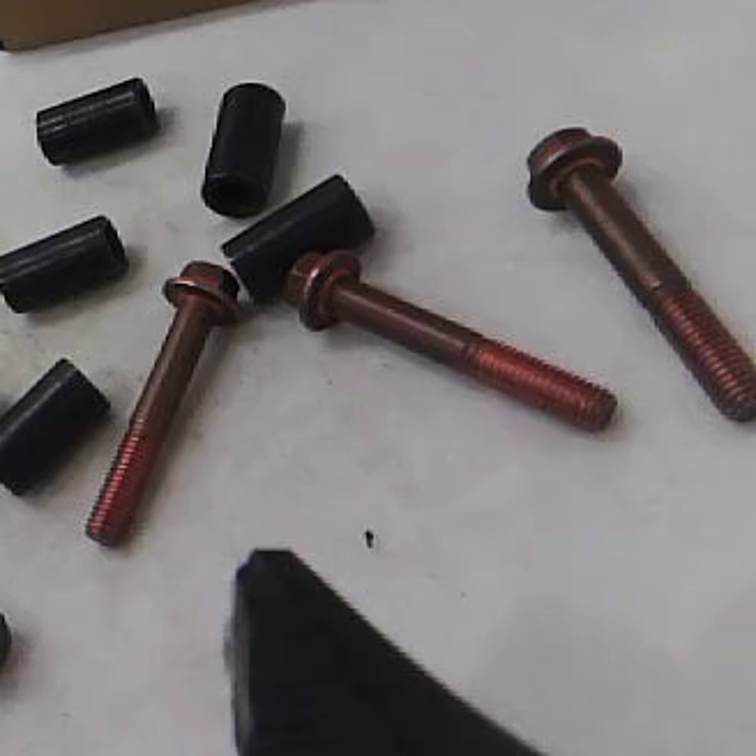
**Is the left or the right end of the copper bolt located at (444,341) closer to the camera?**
Right.

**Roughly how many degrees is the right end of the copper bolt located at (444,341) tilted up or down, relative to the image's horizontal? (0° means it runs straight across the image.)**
Down by 24 degrees.

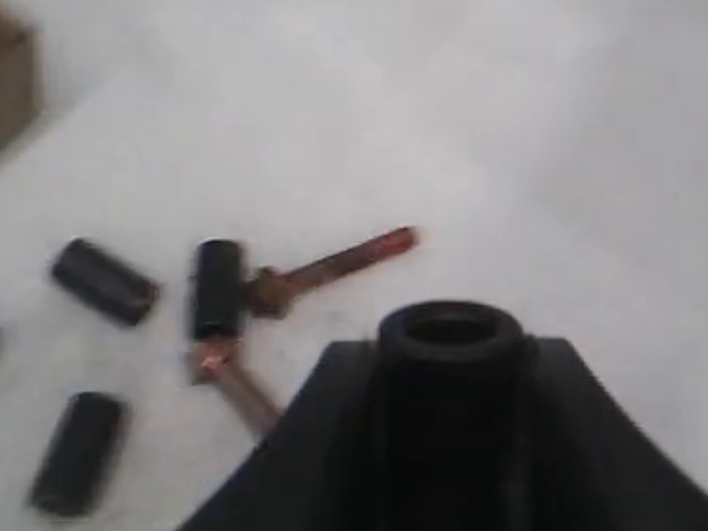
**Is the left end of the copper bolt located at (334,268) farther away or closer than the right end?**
Closer.

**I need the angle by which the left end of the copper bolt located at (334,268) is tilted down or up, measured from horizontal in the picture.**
Down by 22 degrees.

